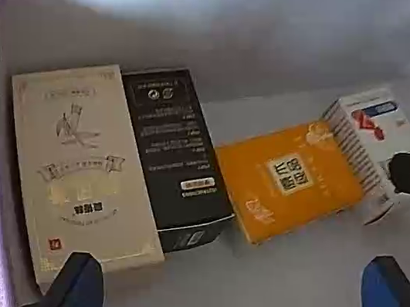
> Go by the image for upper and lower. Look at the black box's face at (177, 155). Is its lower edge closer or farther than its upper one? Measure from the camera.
closer
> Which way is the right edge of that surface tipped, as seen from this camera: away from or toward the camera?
away from the camera
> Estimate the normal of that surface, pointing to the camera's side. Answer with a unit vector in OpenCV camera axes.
(0.25, -0.45, -0.86)
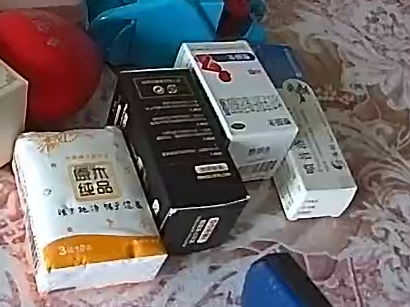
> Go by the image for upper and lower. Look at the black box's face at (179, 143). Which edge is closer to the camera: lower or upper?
the lower edge
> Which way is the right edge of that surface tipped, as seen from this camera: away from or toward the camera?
away from the camera
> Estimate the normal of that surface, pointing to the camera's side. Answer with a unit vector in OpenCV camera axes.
(0.28, -0.64, -0.72)
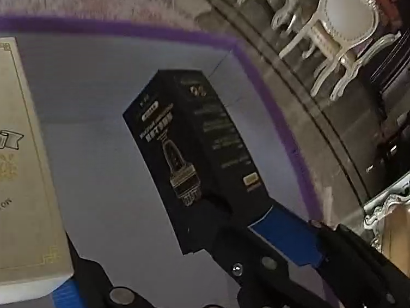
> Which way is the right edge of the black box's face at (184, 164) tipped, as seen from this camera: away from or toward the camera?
toward the camera
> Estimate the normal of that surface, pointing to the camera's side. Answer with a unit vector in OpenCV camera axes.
(-0.52, 0.09, -0.85)
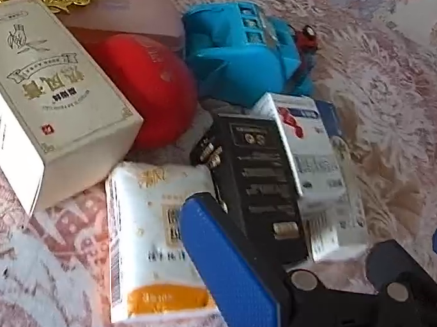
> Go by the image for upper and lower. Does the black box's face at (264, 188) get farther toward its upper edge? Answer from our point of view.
yes
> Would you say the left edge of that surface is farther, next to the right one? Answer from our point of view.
no
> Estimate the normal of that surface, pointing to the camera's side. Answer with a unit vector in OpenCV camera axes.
(0.46, -0.48, -0.75)
